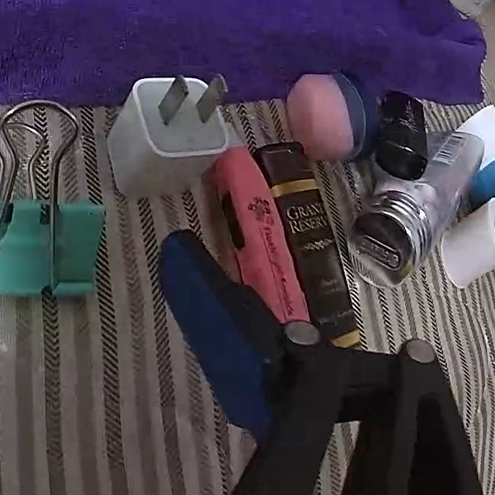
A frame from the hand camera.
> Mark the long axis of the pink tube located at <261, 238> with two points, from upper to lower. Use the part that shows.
<227, 148> and <289, 329>
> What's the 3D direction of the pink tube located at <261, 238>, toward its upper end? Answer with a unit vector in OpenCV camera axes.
[-0.35, -0.92, 0.17]
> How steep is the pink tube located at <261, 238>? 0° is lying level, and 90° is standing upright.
2°
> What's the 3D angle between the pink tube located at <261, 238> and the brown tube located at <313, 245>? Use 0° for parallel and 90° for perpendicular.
3°
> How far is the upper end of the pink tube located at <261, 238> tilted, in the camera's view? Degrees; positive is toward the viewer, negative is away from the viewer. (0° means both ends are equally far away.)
-11
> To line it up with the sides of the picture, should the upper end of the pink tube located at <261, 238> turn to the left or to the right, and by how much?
turn it 19° right
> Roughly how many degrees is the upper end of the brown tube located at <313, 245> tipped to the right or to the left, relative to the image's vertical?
17° left
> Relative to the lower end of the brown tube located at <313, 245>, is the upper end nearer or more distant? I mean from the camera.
more distant
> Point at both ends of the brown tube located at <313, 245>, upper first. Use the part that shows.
<275, 138> and <340, 353>
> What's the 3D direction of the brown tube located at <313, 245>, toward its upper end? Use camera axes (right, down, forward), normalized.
[-0.30, -0.93, 0.19]
